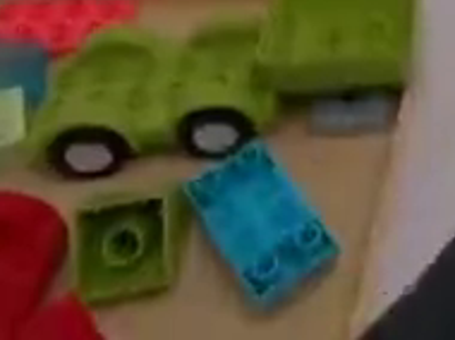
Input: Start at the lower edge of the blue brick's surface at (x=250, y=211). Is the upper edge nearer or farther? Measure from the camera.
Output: farther
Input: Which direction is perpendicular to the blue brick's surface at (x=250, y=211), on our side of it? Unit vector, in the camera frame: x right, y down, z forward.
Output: [-0.21, -0.60, -0.77]
